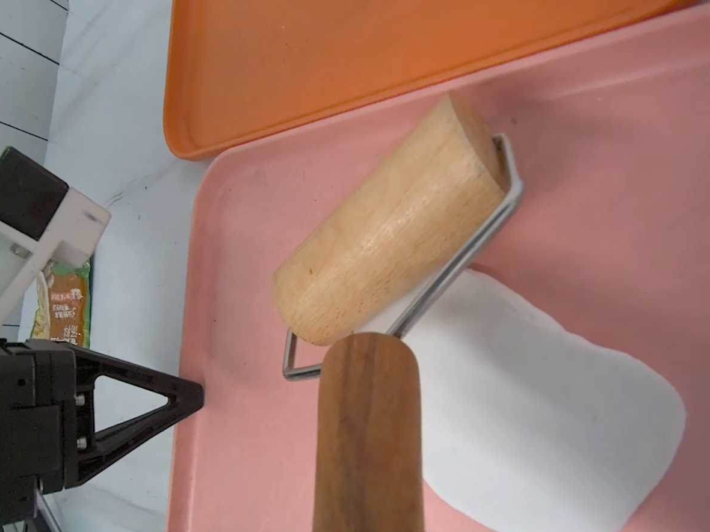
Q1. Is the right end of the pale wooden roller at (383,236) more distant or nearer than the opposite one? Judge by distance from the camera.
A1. nearer

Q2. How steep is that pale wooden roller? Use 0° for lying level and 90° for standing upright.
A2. 5°

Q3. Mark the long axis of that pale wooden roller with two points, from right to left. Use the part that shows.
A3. (491,133) and (289,327)

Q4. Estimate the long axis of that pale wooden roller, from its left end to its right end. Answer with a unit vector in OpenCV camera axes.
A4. x=0.66, y=-0.57, z=-0.49

